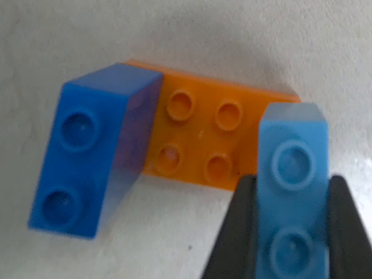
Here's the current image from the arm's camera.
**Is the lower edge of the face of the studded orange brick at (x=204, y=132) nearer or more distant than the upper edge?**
more distant

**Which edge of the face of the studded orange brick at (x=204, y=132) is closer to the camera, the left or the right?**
the right edge

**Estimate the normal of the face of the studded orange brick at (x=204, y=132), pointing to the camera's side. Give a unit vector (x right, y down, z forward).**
[-0.22, 0.23, -0.95]

